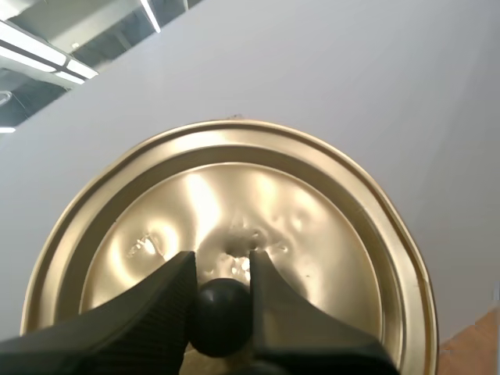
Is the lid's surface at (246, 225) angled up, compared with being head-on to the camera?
yes

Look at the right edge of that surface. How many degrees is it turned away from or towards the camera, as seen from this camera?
towards by 3 deg

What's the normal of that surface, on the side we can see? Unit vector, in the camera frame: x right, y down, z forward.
[-0.05, -0.26, -0.96]

